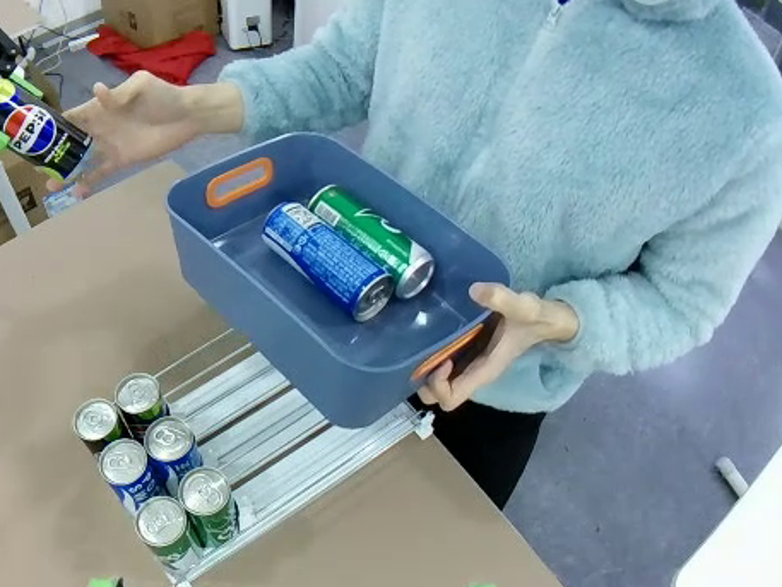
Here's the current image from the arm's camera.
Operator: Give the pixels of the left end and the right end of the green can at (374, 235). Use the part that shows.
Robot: (318, 191) and (430, 281)
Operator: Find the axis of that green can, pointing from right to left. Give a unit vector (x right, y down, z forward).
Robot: [-0.70, -0.61, 0.37]
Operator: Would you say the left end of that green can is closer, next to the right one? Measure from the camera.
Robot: No.
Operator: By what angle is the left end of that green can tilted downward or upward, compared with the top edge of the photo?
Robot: Upward by 39 degrees.
